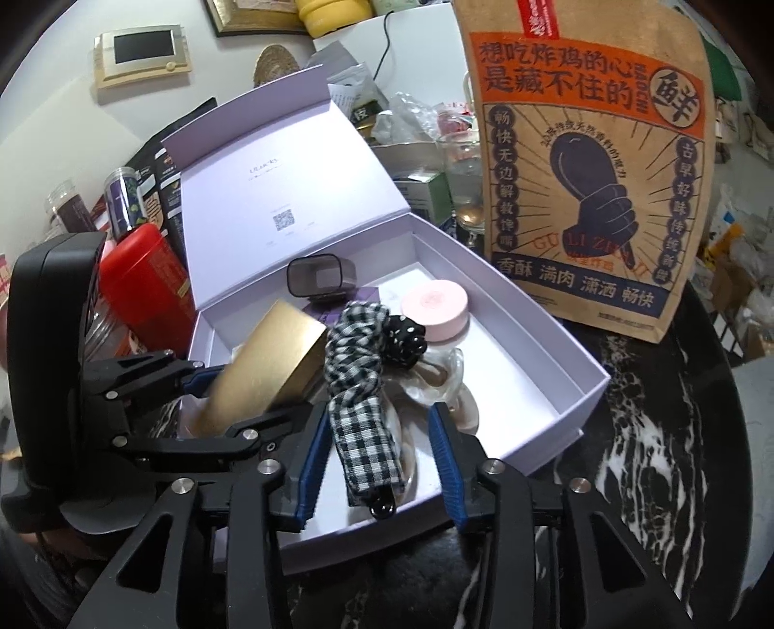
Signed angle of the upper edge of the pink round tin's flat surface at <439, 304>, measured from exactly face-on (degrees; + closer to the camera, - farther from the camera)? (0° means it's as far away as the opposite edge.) -47
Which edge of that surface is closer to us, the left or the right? right
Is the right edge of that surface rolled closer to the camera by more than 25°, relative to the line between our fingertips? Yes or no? no
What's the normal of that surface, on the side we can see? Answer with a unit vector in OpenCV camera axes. x=-0.25, y=-0.70, z=-0.67
